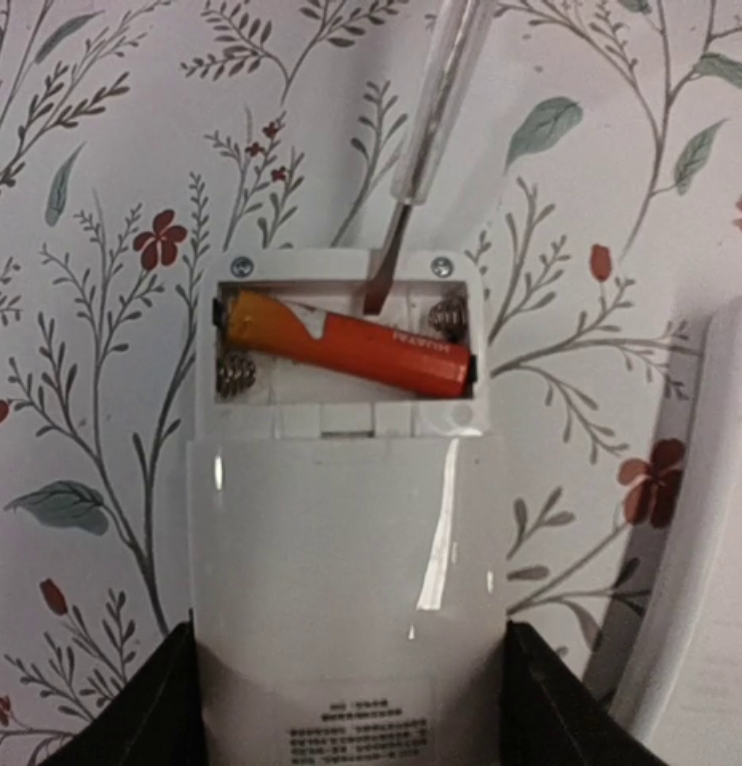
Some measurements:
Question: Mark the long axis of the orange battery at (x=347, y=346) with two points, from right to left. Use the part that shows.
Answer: (x=470, y=379) and (x=223, y=314)

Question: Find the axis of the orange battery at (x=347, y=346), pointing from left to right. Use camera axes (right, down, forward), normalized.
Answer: (0.97, 0.25, 0.05)

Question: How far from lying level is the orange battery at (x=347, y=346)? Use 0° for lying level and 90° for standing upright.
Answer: 9°

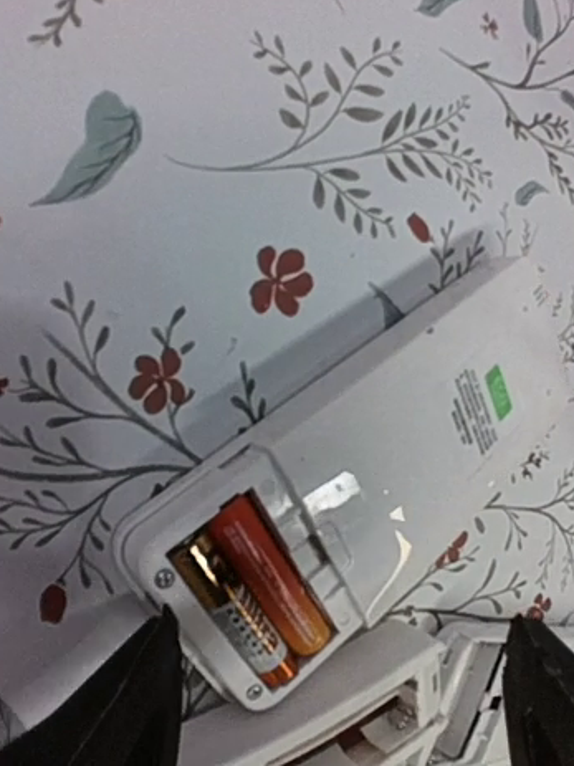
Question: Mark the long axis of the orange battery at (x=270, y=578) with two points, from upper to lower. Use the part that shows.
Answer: (x=222, y=505) and (x=320, y=649)

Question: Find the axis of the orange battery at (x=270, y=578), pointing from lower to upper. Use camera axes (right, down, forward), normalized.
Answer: (-0.43, -0.85, -0.30)

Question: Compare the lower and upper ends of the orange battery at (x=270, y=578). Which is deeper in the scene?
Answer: Lower

